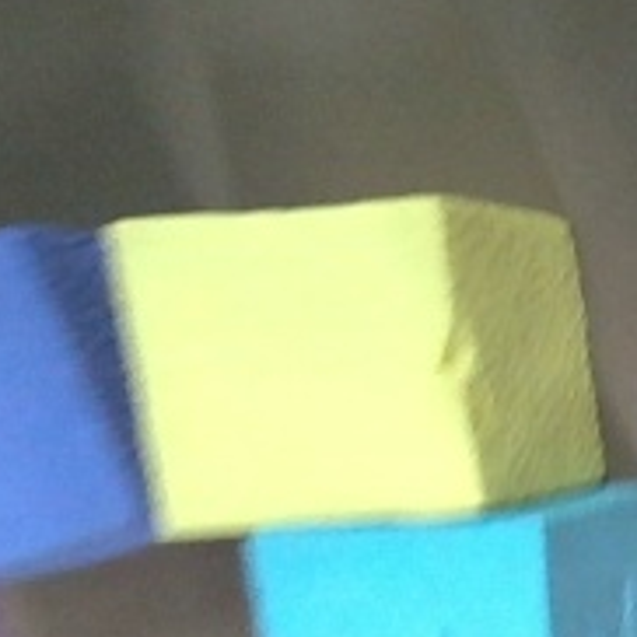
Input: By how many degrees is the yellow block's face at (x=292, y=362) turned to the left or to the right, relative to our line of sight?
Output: left by 33 degrees
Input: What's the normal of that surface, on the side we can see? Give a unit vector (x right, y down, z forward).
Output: [-0.53, -0.02, -0.85]
